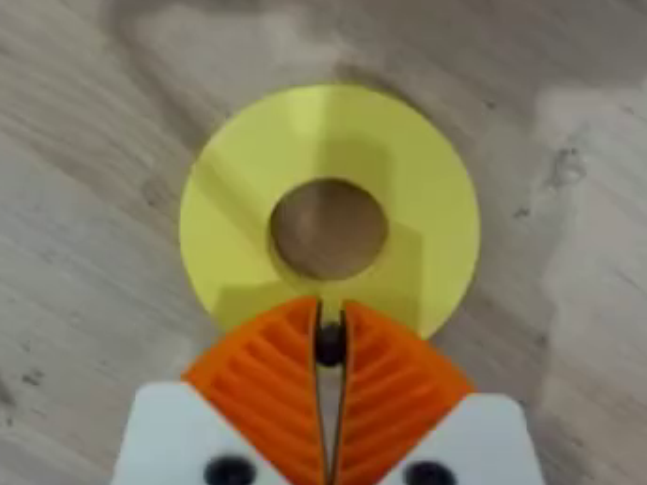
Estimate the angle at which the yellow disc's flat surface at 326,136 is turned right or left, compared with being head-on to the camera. 1° left
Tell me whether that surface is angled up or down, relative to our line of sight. down
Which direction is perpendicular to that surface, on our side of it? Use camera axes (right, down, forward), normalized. (-0.01, 0.29, -0.96)
